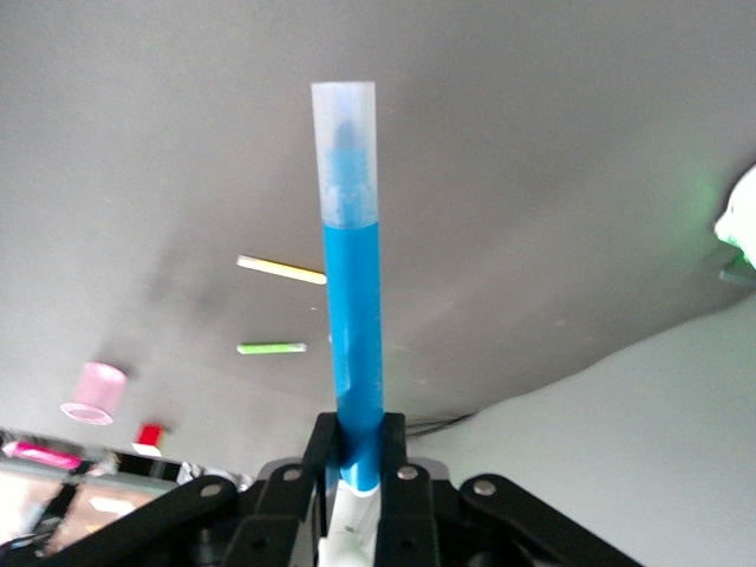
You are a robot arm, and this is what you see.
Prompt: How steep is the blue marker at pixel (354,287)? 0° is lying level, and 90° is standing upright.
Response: 30°

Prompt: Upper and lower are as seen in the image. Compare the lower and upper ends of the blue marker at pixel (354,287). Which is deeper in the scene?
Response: Lower

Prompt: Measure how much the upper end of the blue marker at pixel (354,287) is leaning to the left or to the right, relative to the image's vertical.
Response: 3° left

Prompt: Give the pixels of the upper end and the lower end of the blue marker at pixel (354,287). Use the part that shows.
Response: (343,82) and (365,491)

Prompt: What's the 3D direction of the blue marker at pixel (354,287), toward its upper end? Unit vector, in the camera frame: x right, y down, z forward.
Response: [-0.03, -0.92, -0.38]

